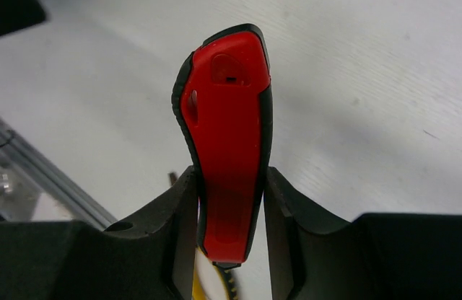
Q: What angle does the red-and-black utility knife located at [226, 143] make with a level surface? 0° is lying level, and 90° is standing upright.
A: 25°
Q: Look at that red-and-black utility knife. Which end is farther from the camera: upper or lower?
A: Lower
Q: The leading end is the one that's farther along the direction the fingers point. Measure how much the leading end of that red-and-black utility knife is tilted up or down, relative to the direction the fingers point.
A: Up by 74°
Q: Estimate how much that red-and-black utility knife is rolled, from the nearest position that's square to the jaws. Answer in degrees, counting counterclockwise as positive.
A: 0
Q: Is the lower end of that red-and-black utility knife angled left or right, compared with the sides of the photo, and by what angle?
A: Right by 2°
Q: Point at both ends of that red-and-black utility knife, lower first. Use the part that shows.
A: [230, 267] and [222, 23]
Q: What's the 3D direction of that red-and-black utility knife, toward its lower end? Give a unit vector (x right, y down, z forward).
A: (0.02, 0.80, 0.60)
